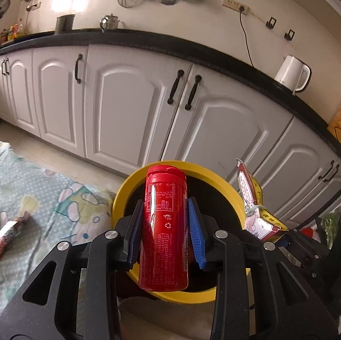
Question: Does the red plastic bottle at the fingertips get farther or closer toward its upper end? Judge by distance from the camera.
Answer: Farther

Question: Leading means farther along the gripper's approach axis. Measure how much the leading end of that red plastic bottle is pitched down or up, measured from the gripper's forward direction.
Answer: 39° up

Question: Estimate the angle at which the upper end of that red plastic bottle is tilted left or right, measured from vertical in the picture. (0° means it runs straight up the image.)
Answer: 0°

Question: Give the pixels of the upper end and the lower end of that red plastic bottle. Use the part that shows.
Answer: (165, 164) and (165, 291)

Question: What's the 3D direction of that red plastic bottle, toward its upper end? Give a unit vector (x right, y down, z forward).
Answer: (-0.02, -0.83, 0.56)

